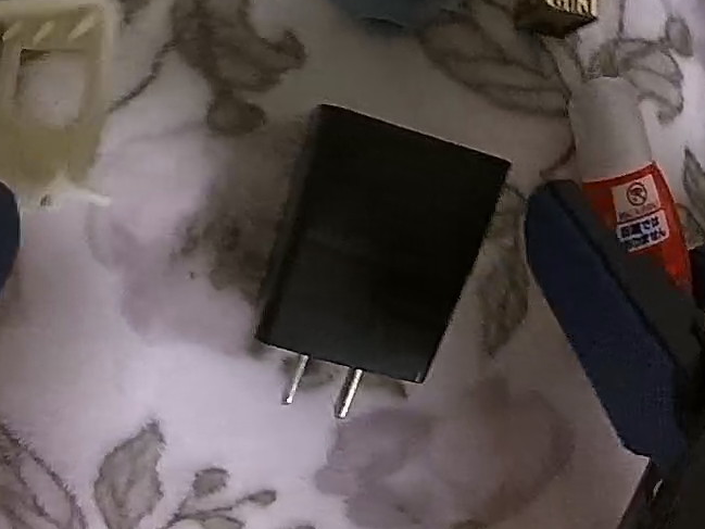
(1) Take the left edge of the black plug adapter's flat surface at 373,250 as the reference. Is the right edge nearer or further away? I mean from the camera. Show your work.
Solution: Normal (right, down, forward): [0.12, 0.20, -0.97]
Result: Further away
